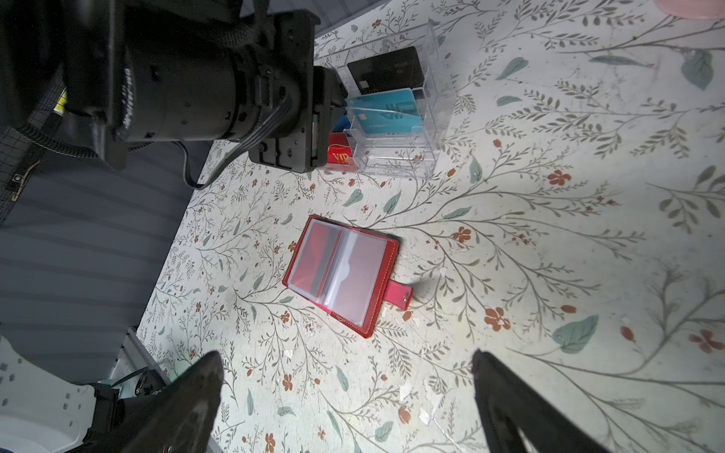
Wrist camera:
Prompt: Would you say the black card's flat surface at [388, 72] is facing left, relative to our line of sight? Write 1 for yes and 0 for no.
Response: 1

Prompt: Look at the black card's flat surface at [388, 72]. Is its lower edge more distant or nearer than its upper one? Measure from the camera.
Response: More distant.

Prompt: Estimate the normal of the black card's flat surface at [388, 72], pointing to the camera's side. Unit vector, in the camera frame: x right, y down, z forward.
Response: (-0.44, 0.85, -0.29)

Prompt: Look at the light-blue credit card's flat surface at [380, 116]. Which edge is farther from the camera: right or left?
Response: The left edge.

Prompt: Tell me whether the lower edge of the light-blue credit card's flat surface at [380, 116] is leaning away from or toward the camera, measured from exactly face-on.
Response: Away from the camera.

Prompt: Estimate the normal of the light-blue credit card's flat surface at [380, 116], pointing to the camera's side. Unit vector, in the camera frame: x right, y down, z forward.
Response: (-0.45, 0.84, -0.29)

